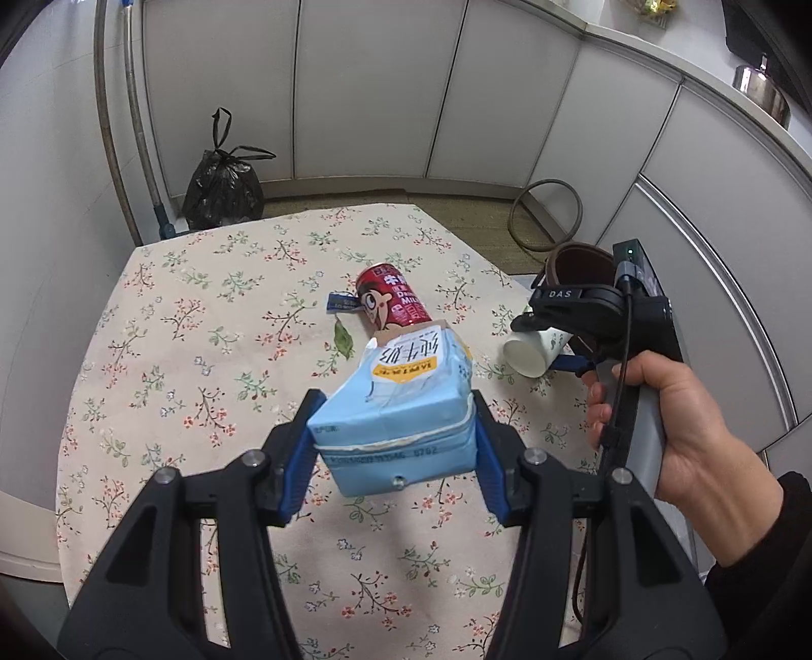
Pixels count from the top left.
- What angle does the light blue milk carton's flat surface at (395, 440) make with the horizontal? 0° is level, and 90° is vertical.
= 50 degrees
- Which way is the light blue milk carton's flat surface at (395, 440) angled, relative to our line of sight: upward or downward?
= Down
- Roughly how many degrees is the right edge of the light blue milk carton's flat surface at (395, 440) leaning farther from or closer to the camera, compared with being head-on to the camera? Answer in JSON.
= {"direction": "closer", "degrees": 10}
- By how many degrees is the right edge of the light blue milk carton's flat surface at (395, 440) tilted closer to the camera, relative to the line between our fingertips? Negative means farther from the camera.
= 10
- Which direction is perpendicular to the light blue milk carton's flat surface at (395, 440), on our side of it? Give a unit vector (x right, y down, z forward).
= [-0.11, 0.21, -0.97]
